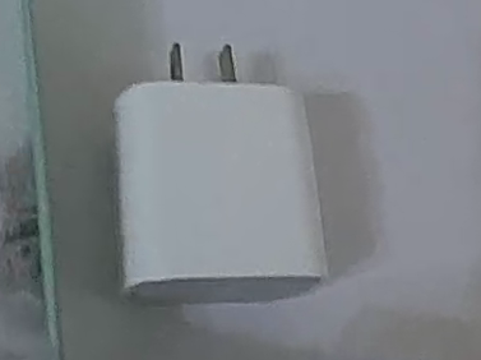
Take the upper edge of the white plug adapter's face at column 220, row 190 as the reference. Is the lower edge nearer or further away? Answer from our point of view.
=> Nearer
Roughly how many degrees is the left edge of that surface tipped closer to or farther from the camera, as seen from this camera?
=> Closer to the camera by 15°
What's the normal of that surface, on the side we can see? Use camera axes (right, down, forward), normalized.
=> (0.26, -0.33, -0.90)
